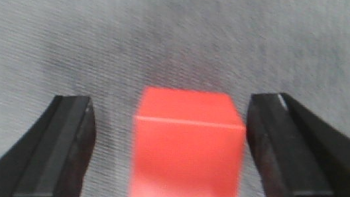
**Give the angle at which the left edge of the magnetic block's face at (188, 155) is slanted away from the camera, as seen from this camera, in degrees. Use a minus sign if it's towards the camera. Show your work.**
Normal (right, down, forward): x=-0.07, y=0.28, z=-0.96
Result: 2

